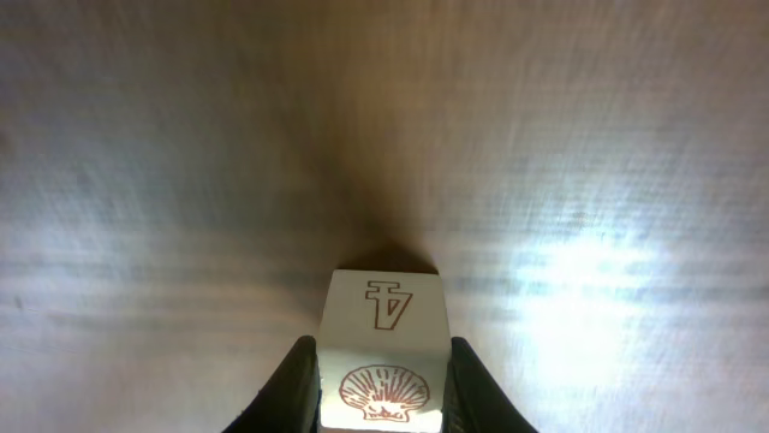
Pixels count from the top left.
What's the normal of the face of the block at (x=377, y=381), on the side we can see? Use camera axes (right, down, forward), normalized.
[-0.05, 0.43, -0.90]
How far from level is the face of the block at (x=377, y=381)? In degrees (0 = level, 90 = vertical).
3°
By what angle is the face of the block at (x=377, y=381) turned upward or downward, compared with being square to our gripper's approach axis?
1° down
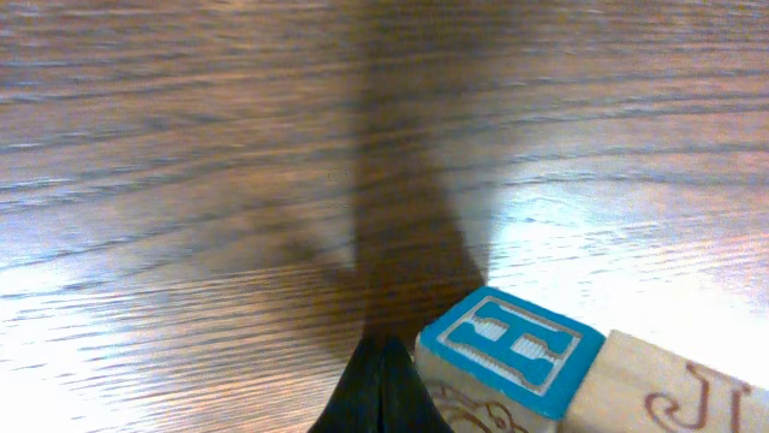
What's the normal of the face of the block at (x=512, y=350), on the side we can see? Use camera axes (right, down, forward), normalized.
[-0.06, -0.89, -0.45]
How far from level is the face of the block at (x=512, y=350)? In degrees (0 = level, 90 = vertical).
85°
